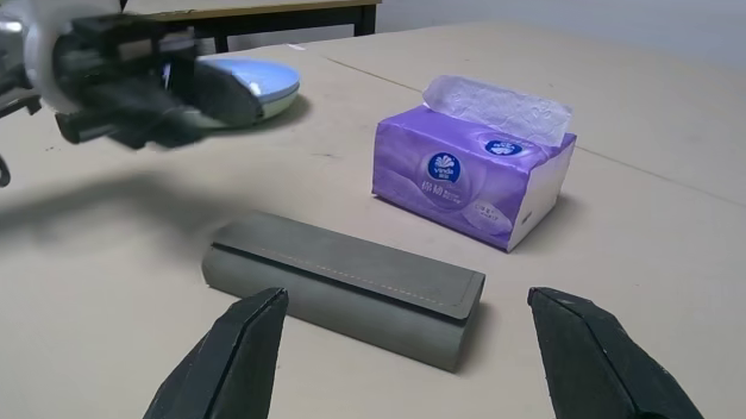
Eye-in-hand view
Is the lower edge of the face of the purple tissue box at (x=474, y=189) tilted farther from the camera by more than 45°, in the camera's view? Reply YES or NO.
NO

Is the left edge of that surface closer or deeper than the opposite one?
deeper

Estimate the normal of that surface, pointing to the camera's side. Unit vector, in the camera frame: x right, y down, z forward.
x=-0.59, y=0.41, z=-0.69

